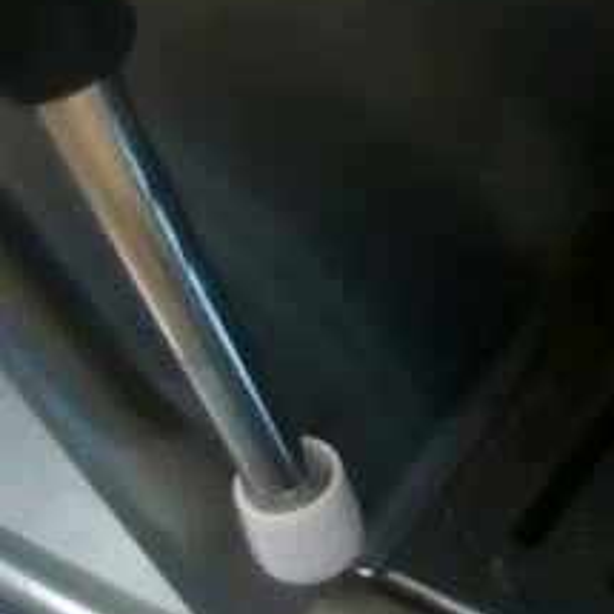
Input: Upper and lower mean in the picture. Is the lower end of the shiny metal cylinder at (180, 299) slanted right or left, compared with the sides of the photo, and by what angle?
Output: 28 degrees right
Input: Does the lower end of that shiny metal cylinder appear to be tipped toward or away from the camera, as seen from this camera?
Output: away
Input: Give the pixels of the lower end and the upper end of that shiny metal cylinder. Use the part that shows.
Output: (284, 496) and (71, 92)
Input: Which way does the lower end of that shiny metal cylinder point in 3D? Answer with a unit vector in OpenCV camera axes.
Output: x=0.24, y=0.61, z=0.76
